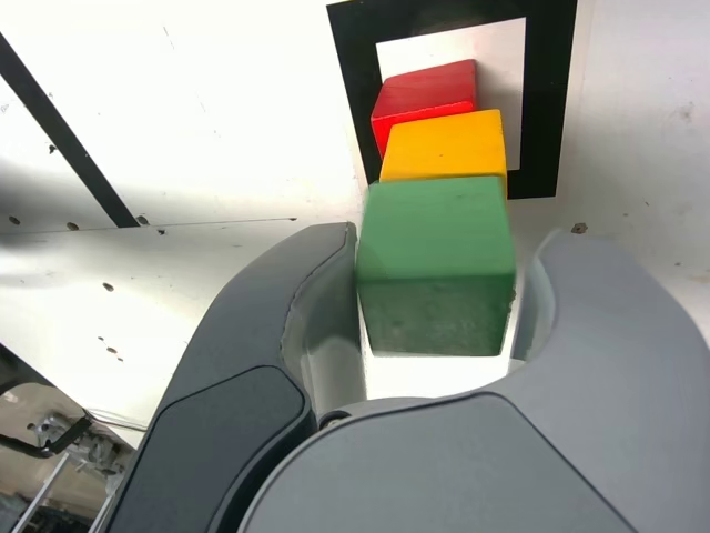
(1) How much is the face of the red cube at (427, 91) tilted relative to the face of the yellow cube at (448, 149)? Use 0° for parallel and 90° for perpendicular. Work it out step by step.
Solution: Normal (right, down, forward): x=-0.28, y=-0.71, z=-0.65
Other normal: x=-0.25, y=-0.69, z=-0.67
Result: 2 degrees
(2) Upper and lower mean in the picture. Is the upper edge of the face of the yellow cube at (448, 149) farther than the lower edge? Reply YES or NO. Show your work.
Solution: Normal (right, down, forward): x=-0.25, y=-0.69, z=-0.67
Result: YES
